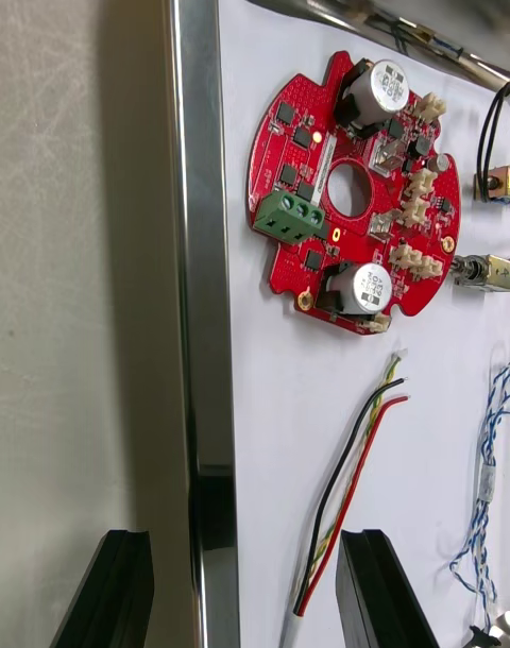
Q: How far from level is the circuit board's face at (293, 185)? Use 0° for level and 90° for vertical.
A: 3 degrees.
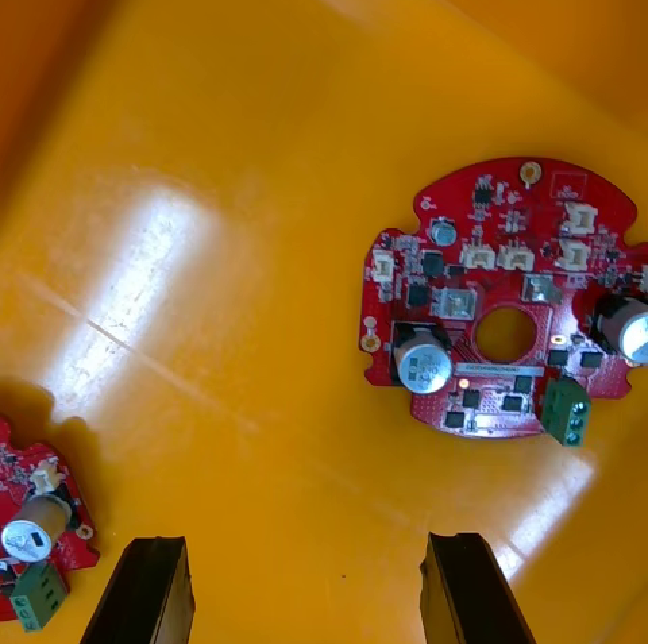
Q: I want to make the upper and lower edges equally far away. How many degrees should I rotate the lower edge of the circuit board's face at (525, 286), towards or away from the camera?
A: Turn it 16 degrees towards the camera.
